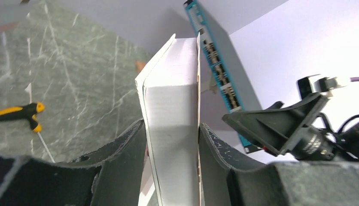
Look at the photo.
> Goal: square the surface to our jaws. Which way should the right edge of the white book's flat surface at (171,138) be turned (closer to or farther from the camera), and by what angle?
turn it farther from the camera by 1°
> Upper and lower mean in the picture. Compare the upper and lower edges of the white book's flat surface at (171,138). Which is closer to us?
upper
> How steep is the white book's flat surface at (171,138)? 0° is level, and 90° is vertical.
79°
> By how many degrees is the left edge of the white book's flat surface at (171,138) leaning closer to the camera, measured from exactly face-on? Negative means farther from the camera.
-5
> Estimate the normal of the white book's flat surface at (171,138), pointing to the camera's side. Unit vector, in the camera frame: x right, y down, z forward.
(-0.04, 0.45, -0.89)
